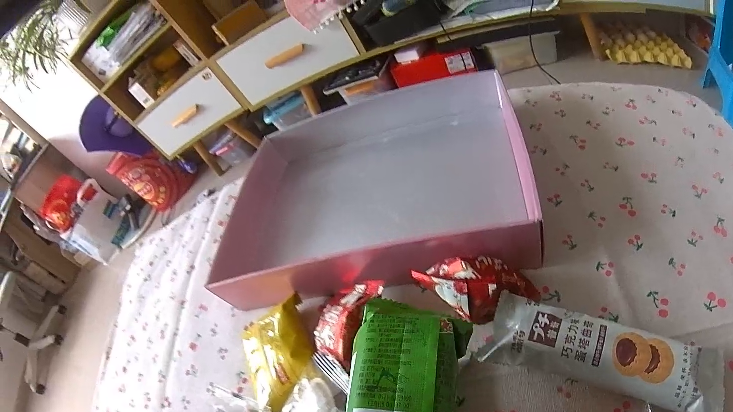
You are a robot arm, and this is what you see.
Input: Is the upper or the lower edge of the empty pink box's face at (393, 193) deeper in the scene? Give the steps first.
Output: Normal (right, down, forward): [-0.41, -0.64, -0.65]
Result: upper
